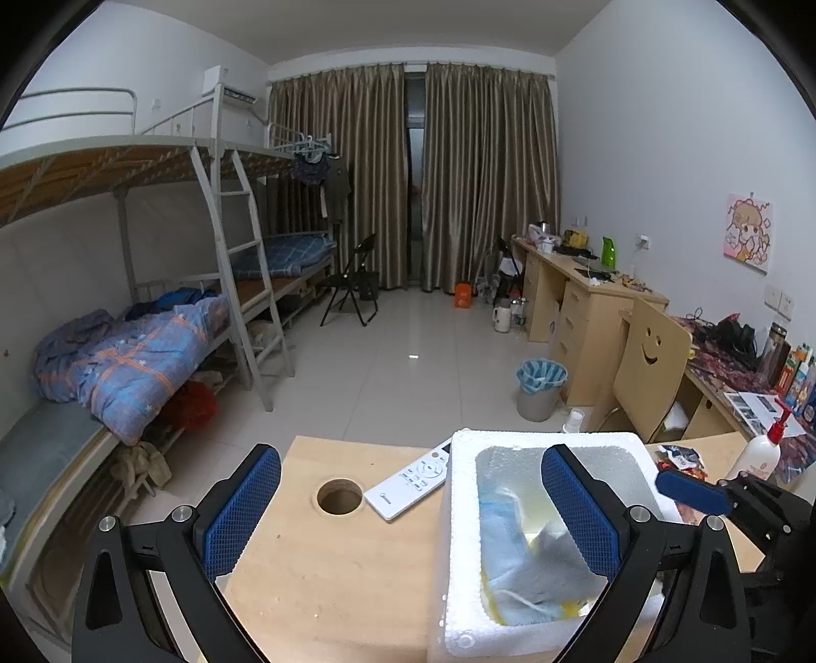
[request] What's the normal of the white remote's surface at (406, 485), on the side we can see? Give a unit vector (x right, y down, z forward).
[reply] x=0.01, y=-0.89, z=-0.45
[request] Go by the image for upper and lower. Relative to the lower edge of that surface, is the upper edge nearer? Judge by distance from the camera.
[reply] No
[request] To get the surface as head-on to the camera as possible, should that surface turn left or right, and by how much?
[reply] 0°
